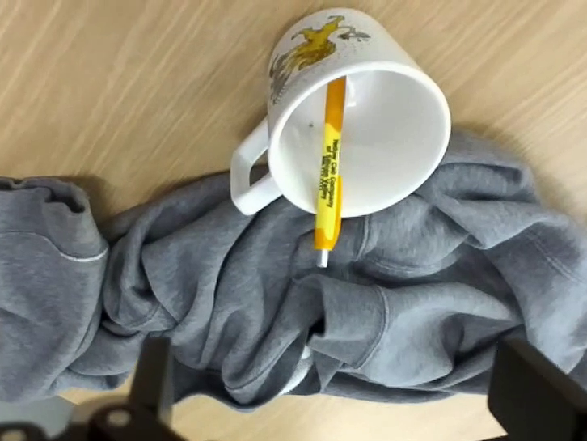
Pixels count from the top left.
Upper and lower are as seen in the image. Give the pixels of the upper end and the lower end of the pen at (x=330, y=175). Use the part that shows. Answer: (x=335, y=77) and (x=325, y=268)
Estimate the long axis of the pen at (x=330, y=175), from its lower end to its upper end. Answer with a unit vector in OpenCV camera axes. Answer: [0.05, -0.98, 0.21]
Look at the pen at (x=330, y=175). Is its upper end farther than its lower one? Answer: yes
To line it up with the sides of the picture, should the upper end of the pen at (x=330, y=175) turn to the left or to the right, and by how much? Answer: turn it 3 deg to the left
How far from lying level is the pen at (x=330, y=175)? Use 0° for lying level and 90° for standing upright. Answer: 51 deg
